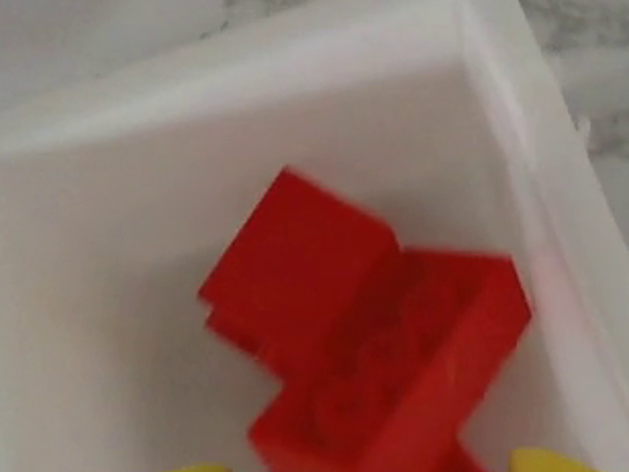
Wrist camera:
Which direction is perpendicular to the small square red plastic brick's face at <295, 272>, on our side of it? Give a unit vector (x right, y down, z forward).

[-0.21, -0.28, -0.94]

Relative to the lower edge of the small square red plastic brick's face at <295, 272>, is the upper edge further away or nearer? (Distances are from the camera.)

Further away.

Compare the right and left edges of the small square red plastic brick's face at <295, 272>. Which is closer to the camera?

Right.

